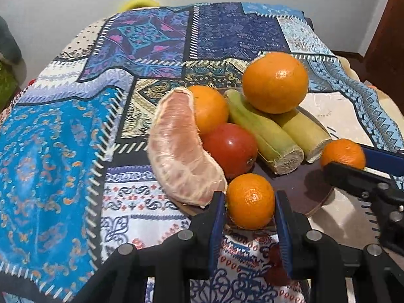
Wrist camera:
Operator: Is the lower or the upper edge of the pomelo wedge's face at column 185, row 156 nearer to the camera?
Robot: the lower edge
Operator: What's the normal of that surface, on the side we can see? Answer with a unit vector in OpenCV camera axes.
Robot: (0.20, -0.39, -0.90)
